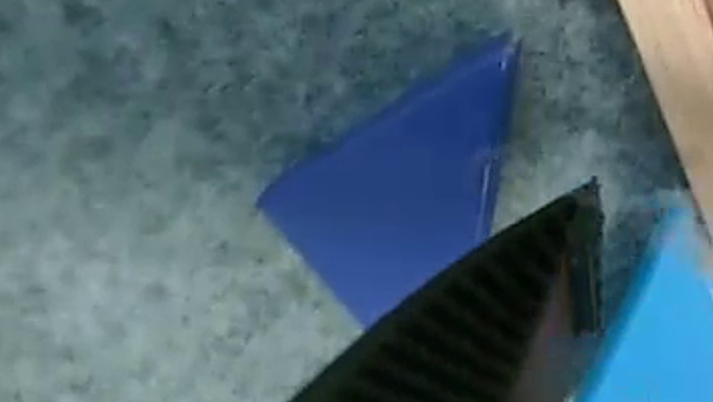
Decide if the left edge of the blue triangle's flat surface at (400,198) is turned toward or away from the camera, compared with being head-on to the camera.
away from the camera
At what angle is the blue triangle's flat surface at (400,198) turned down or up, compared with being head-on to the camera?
30° down
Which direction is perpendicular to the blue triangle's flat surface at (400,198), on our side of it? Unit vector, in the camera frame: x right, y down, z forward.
(-0.32, 0.47, -0.82)
